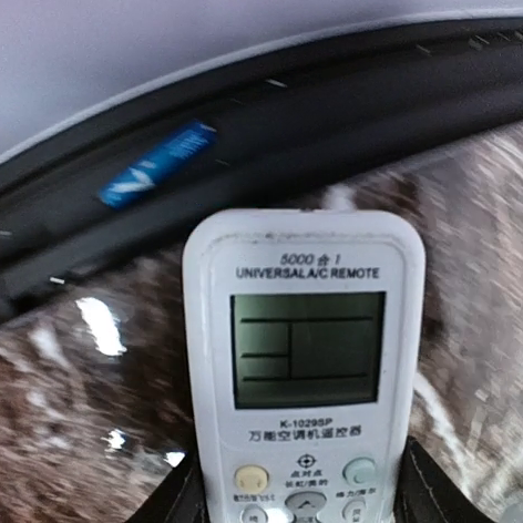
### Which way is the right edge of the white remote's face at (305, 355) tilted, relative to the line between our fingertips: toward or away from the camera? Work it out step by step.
Normal (right, down, forward): (0.06, 0.10, -0.99)
Line between the fingertips: (0.99, -0.02, -0.10)
Result: away from the camera

